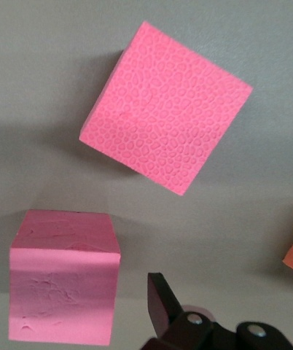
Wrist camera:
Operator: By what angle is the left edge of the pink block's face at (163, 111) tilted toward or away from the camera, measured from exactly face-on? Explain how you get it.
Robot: Normal (right, down, forward): [0.21, 0.21, -0.95]
Result: 15 degrees toward
